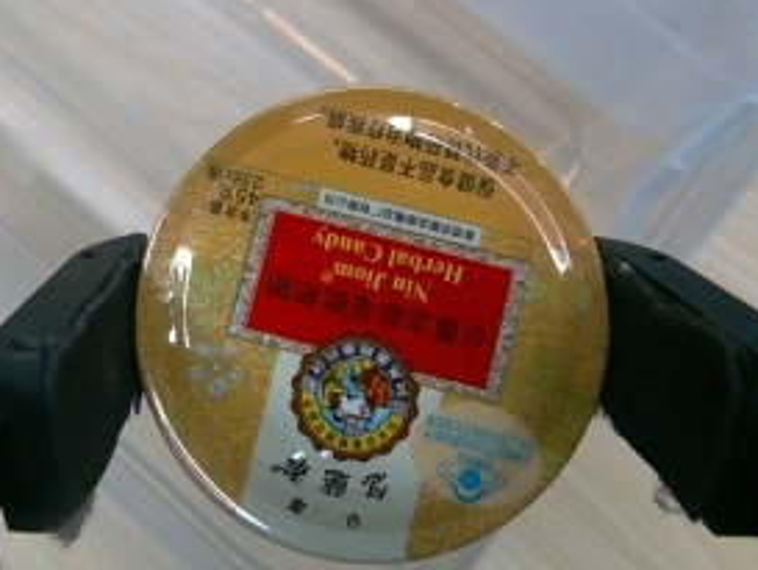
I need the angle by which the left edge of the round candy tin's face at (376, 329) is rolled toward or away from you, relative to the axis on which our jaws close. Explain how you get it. Normal (right, down, forward): [0.10, 0.00, -0.99]
Line between the fingertips: [0.99, 0.00, 0.12]
Result: 1 degree away from me.
